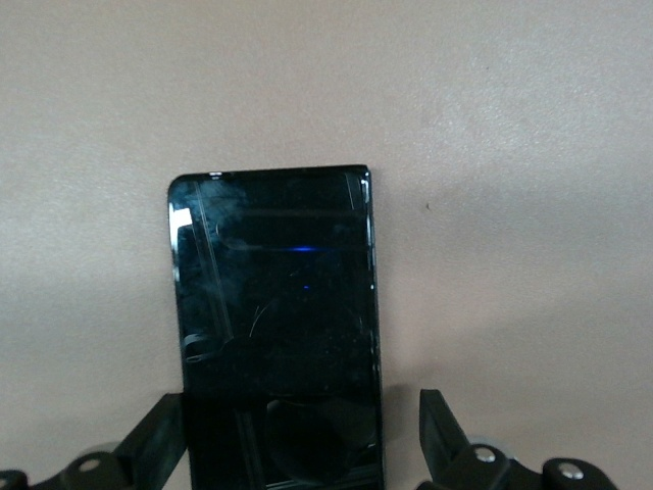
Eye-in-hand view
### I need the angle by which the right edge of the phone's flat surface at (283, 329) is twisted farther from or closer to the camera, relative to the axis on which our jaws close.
Farther from the camera by 3°

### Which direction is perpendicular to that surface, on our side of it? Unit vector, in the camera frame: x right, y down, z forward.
[0.04, 0.05, -1.00]

